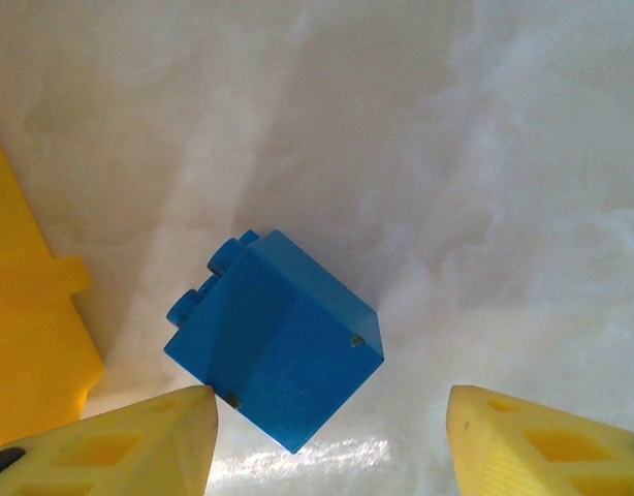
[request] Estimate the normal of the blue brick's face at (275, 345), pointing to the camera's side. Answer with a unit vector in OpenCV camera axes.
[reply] (-0.07, 0.11, -0.99)
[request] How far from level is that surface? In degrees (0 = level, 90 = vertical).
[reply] 3°
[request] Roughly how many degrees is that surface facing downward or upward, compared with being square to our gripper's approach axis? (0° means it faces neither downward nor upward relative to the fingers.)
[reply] Upward by 19°
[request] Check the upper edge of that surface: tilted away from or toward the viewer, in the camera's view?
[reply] Toward the viewer
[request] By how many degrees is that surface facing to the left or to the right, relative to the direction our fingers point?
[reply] To the left by 2°
